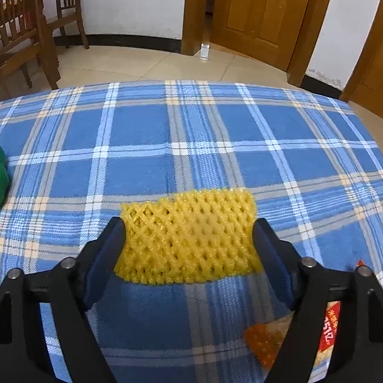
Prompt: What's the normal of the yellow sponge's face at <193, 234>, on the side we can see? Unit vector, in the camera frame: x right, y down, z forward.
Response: (0.06, -0.52, -0.85)

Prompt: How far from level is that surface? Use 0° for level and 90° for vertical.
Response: 1°

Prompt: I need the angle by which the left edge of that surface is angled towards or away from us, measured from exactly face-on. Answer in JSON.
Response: {"direction": "towards", "degrees": 4}

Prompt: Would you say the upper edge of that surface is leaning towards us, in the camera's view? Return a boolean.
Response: False

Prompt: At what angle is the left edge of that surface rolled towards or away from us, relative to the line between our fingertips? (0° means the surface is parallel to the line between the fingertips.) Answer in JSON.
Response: {"direction": "towards", "degrees": 3}

